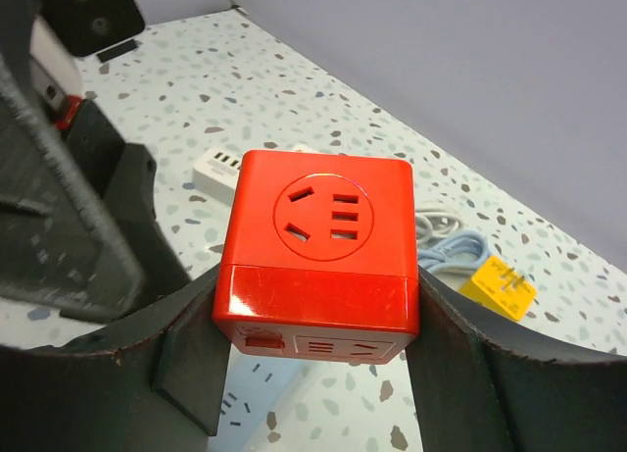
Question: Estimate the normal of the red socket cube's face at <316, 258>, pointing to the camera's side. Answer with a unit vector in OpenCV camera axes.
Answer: (0.02, -0.45, -0.89)

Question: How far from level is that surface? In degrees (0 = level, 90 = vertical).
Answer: 18°.

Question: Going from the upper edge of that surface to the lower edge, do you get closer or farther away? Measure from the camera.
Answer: Closer.

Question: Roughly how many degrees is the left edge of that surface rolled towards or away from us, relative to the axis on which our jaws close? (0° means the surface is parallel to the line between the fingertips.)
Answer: 2° towards.

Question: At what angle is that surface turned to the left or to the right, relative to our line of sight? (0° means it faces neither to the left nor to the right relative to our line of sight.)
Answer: 2° right.

